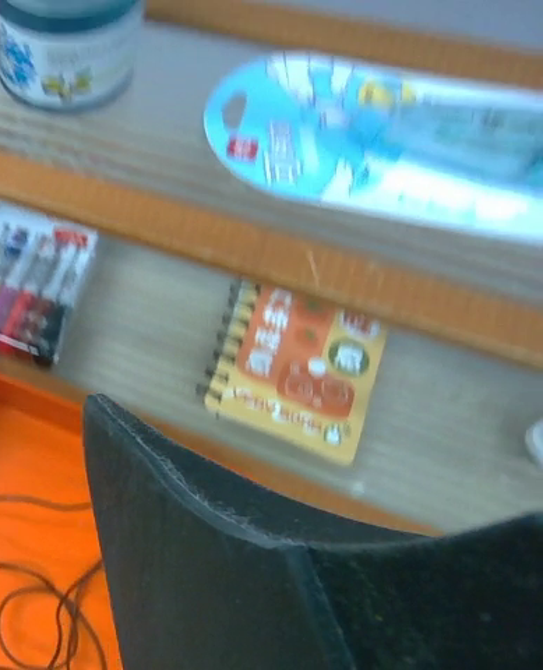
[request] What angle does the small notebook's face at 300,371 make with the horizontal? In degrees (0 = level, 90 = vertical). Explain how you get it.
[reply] Normal (right, down, forward): (0.32, -0.43, -0.84)
Up: (0.28, -0.42, -0.86)
Result: 3°
